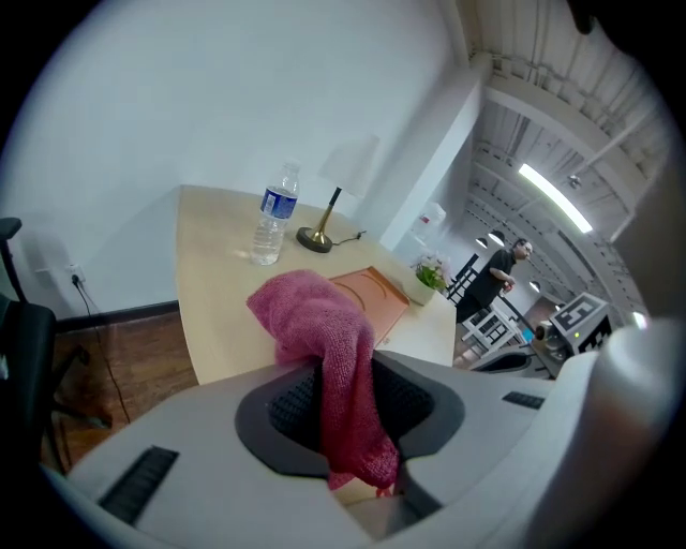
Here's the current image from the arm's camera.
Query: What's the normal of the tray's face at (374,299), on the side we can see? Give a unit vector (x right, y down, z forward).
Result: (0.47, -0.73, -0.50)
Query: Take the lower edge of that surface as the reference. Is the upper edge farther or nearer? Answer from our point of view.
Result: Farther.
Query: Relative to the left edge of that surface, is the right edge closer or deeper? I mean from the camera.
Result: Deeper.
